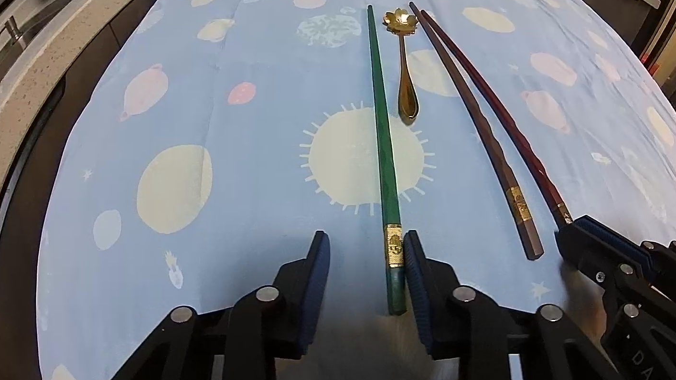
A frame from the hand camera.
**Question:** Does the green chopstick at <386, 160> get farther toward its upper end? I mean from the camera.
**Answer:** yes

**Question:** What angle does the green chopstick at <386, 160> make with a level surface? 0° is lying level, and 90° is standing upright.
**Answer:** 1 degree

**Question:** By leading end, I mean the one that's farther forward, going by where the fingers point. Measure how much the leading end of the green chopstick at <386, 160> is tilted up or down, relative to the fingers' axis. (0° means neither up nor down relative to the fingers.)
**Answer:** 41 degrees up

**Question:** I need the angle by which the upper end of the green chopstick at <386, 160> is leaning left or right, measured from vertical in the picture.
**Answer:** 5 degrees left

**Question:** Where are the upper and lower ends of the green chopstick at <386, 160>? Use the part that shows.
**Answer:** <369, 5> and <398, 315>

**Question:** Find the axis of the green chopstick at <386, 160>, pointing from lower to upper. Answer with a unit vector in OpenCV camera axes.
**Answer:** x=0.01, y=-0.88, z=0.47

